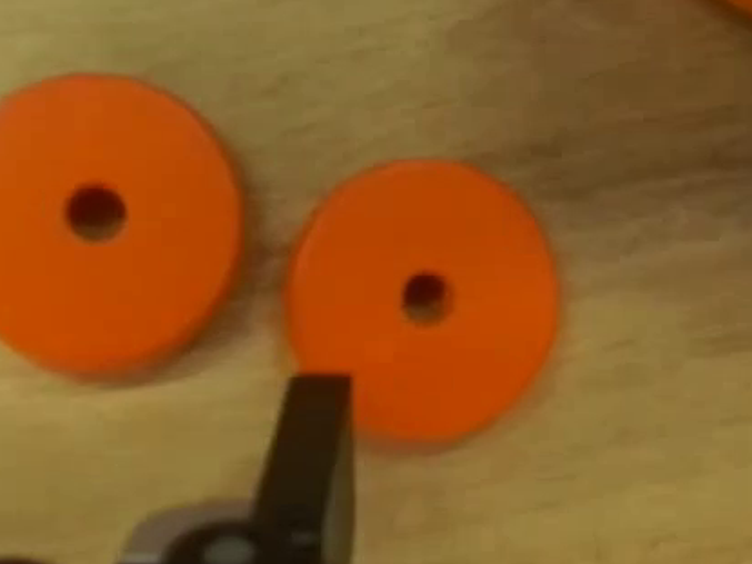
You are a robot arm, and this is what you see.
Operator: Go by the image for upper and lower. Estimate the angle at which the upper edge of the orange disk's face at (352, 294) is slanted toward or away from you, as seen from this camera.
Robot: 2° away
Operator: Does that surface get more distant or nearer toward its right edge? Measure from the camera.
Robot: more distant
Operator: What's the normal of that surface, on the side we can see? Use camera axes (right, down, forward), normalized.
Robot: (0.17, -0.04, -0.98)
